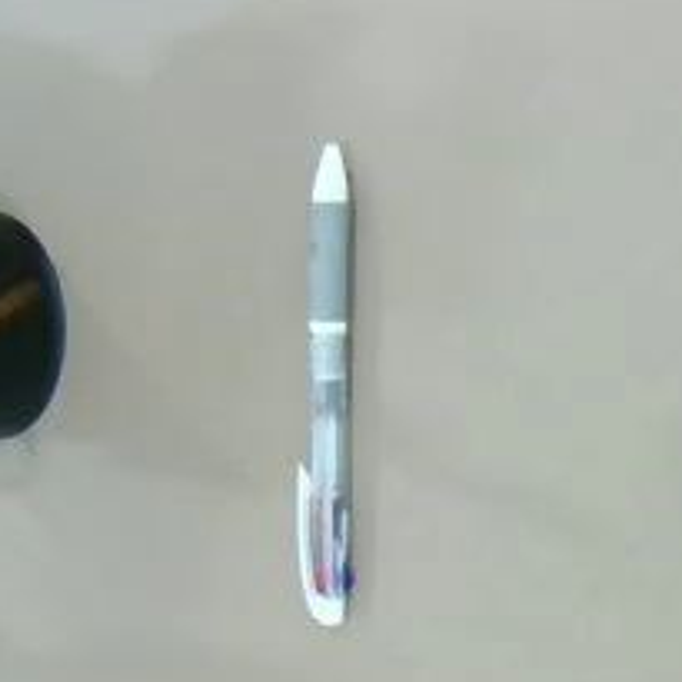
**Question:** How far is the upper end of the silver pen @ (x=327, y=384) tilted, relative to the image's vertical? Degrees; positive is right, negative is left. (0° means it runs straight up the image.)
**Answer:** 1

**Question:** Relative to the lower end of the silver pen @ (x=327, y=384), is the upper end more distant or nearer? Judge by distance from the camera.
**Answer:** nearer

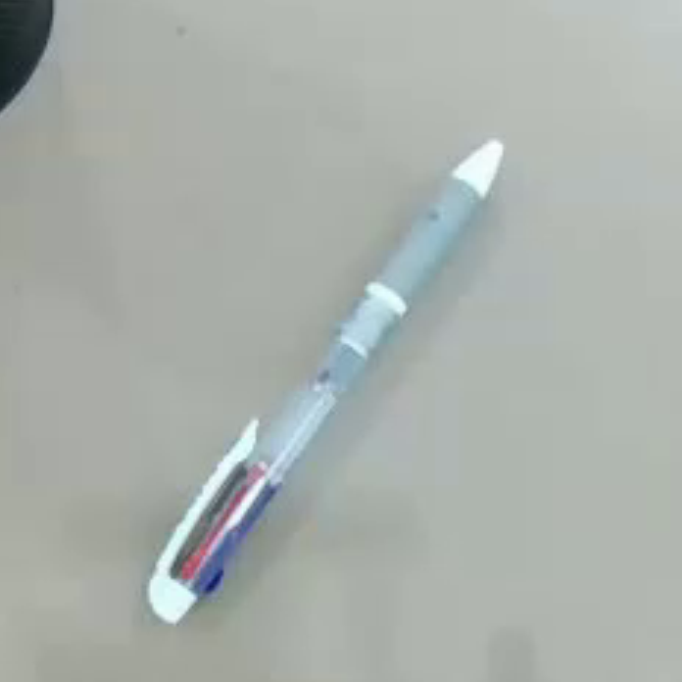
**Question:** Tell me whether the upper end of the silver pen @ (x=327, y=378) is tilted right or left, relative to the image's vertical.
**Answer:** right

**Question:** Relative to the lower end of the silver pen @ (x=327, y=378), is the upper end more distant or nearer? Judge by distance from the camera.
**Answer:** more distant

